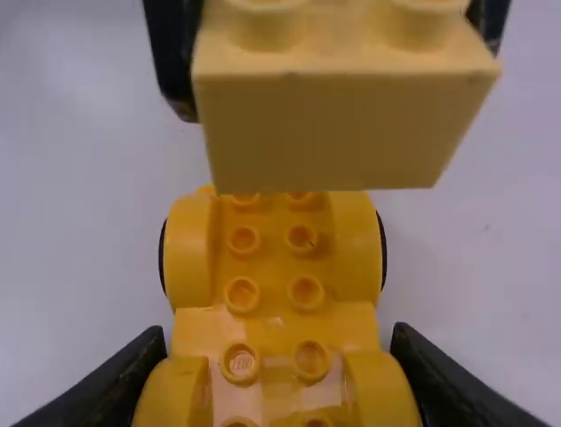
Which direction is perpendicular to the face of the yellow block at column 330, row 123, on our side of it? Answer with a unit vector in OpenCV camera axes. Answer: (0.03, 0.78, -0.62)
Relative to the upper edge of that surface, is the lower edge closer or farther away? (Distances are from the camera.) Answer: farther away
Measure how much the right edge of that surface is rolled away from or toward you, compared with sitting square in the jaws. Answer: 1 degree away from me
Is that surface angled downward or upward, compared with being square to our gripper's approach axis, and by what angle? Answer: 26 degrees downward
